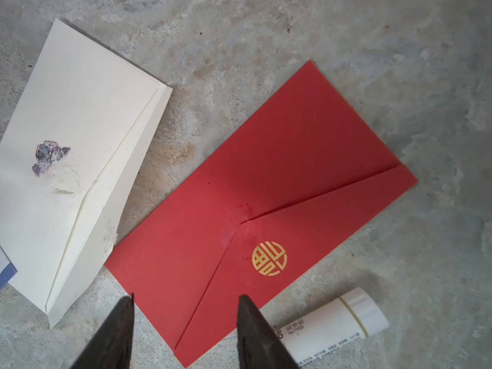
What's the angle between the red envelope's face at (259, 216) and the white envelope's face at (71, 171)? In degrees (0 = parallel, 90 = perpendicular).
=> 1 degree.
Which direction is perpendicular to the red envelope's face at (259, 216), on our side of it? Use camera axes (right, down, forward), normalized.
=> x=0.11, y=0.06, z=-0.99
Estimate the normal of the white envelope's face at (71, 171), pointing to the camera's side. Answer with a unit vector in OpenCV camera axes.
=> x=0.11, y=0.08, z=-0.99
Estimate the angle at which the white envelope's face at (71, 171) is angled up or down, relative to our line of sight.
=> 2 degrees down.
